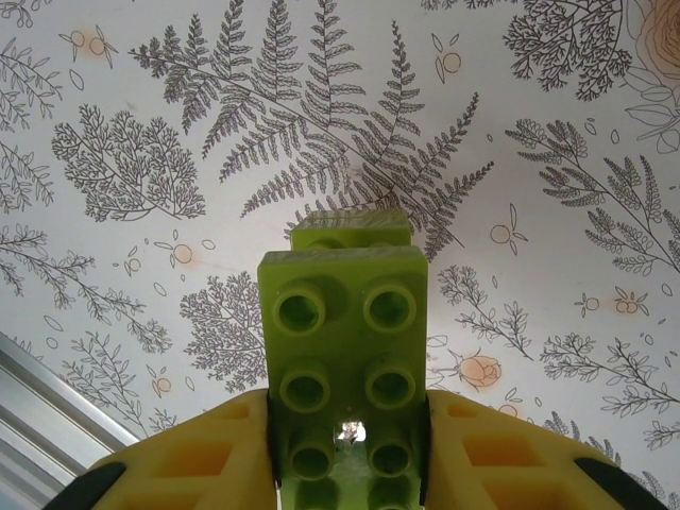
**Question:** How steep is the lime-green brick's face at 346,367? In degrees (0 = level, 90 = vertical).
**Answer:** 7 degrees.

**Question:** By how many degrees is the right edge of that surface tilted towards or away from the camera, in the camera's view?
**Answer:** Away by 2 degrees.

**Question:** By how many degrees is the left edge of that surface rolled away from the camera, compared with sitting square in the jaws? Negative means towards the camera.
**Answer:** -1

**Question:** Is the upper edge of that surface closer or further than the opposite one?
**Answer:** Closer.

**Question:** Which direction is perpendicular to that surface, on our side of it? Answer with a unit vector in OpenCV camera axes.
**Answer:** [0.01, 0.21, -0.98]

